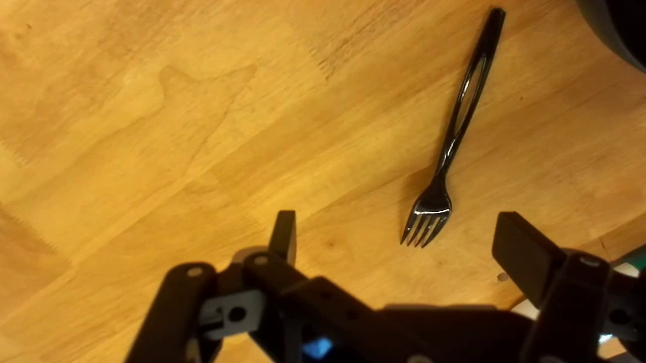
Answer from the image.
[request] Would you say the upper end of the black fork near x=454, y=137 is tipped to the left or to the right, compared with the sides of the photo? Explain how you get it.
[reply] Ends: upper x=497, y=8; lower x=417, y=249
Result: to the right
